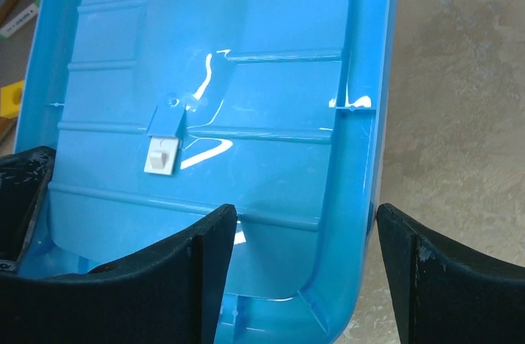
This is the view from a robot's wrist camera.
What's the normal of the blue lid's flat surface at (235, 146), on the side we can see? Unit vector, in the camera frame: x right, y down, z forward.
[-0.44, -0.10, -0.89]
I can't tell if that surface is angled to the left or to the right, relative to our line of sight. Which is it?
To the left.
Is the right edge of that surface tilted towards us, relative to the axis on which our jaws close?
Yes.
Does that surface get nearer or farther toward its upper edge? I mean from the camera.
Farther.
